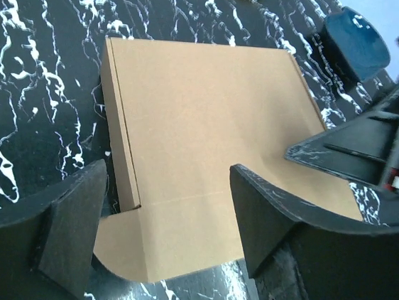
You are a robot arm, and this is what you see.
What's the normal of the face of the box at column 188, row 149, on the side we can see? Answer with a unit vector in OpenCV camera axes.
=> [0.41, -0.36, -0.84]
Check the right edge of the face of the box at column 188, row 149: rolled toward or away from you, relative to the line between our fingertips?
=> away from me
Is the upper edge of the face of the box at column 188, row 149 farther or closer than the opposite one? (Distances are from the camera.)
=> farther
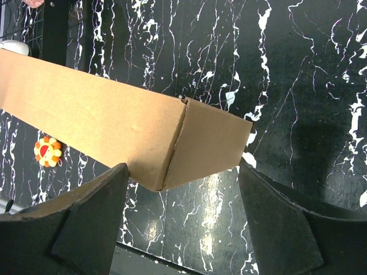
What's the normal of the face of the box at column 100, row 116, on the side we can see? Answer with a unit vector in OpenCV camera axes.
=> [-0.45, -0.11, -0.89]
